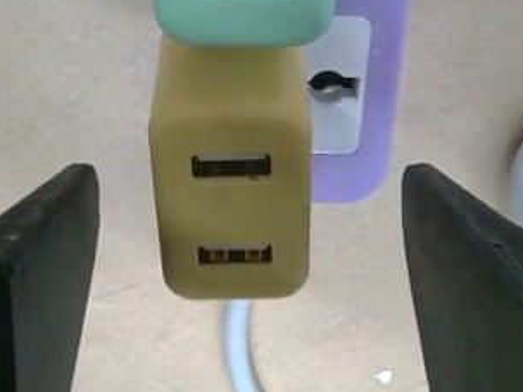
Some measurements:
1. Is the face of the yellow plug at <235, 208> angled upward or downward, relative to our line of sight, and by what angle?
Down by 39 degrees.
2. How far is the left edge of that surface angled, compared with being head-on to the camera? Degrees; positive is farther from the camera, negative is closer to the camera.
1
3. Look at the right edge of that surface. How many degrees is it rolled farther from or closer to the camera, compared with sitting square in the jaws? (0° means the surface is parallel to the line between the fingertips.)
0 degrees.
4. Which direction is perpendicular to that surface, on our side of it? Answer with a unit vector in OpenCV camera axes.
(0.01, 0.61, -0.79)
